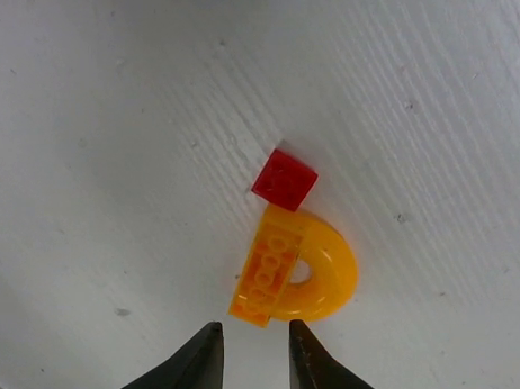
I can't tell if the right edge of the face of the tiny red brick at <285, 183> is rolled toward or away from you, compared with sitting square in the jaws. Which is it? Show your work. Normal (right, down, forward): x=-0.17, y=0.32, z=-0.93
Line between the fingertips: x=1.00, y=-0.02, z=-0.03
Result: toward
